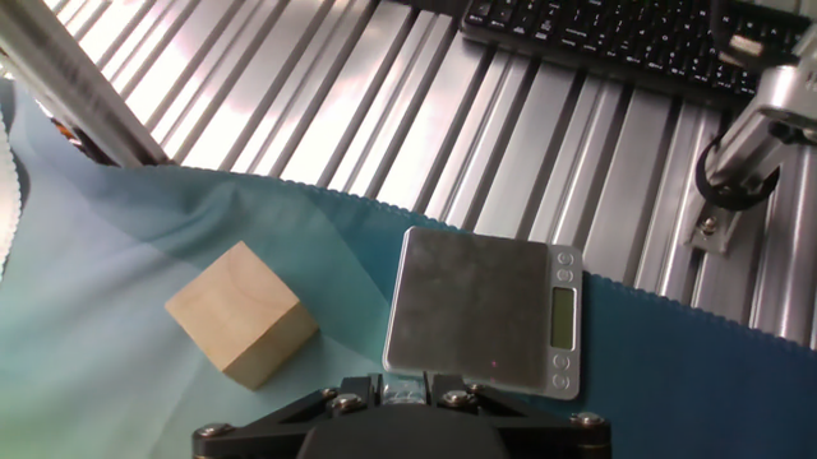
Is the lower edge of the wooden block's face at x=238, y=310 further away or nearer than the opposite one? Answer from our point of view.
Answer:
Nearer
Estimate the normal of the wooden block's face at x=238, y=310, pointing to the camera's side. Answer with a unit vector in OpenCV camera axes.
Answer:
[-0.06, -0.43, -0.90]
